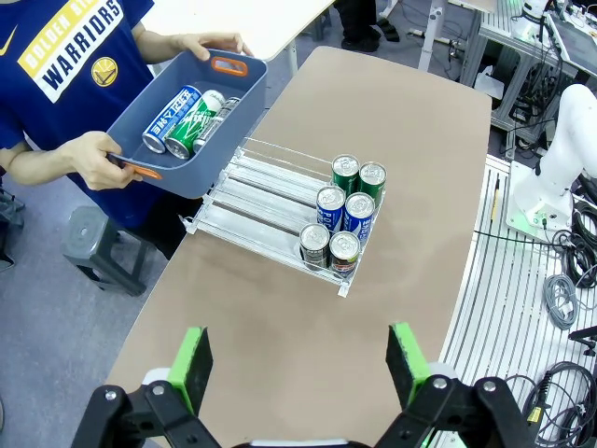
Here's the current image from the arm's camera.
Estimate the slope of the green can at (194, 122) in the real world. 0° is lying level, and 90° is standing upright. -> 5 deg
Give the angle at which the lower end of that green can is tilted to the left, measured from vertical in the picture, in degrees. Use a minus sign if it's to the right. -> 38
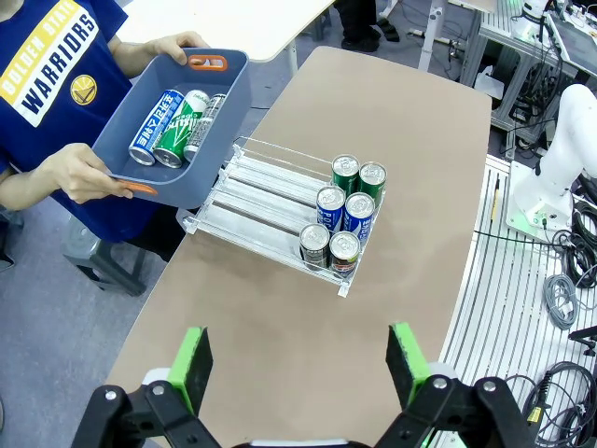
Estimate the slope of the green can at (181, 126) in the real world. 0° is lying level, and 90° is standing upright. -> 8 deg
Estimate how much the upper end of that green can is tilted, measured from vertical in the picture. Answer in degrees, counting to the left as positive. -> -27
